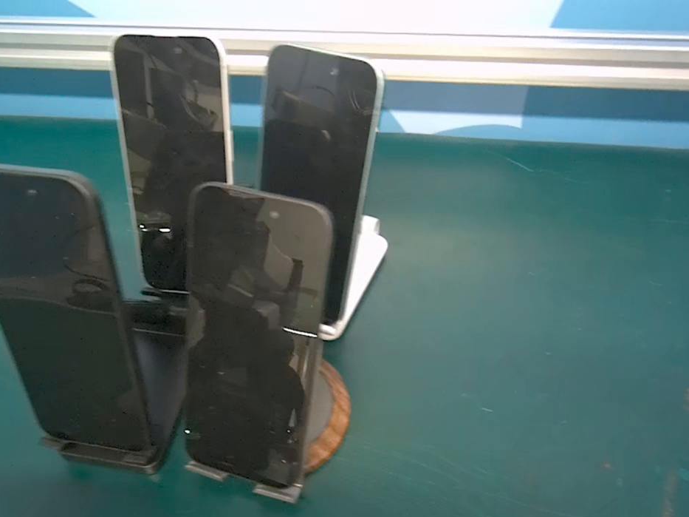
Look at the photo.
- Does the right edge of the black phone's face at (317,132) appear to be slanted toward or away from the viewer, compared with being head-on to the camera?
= Toward.
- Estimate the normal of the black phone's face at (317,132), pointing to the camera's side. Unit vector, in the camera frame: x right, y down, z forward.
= [-0.35, 0.22, -0.91]
